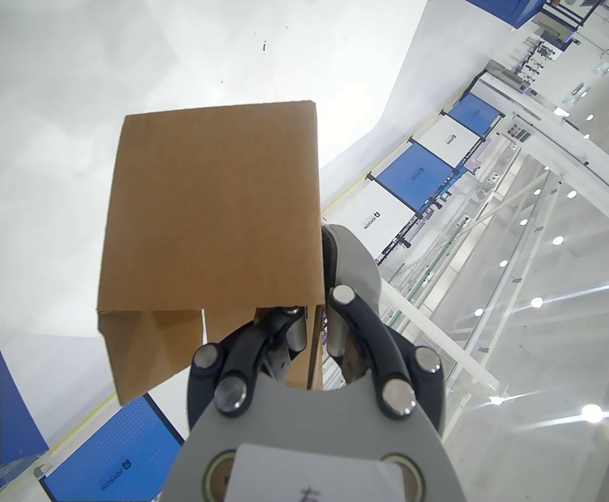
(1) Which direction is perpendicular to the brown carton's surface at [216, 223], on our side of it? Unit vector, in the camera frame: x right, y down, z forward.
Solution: [-0.06, -0.16, -0.99]
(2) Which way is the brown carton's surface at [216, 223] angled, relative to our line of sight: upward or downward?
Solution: upward
